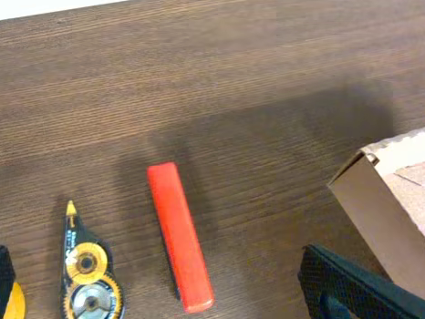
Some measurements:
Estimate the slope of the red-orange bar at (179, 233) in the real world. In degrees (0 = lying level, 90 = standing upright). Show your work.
Ends: upper (160, 163); lower (200, 311)
Axis, lower to upper (right, down, forward): (-0.30, -0.90, 0.32)
Up: (0.24, -0.30, -0.92)
Result: 6 deg
